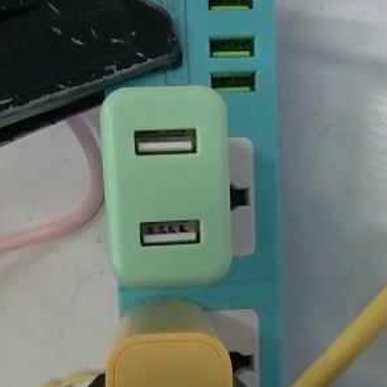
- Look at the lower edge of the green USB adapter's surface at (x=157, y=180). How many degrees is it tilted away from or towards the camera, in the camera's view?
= 4° towards the camera
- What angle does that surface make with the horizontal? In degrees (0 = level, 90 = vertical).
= 37°
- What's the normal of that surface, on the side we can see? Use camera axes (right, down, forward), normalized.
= [0.05, -0.05, -1.00]
